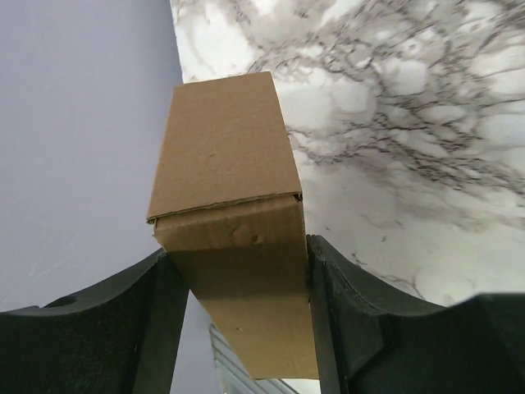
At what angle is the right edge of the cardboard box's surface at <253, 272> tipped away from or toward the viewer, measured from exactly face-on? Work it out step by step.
Normal (right, down, forward): x=0.04, y=0.69, z=-0.73
Result: away from the viewer by 3°
